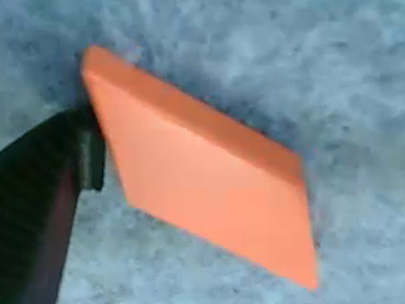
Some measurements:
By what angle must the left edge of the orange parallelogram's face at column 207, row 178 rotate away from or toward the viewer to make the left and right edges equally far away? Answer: Turn it 5° toward the viewer.
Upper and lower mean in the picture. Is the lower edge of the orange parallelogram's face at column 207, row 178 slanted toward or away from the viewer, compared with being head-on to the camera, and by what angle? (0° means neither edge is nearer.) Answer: 46° away from the viewer.
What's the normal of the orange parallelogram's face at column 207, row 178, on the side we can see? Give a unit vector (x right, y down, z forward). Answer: (-0.07, 0.69, -0.72)
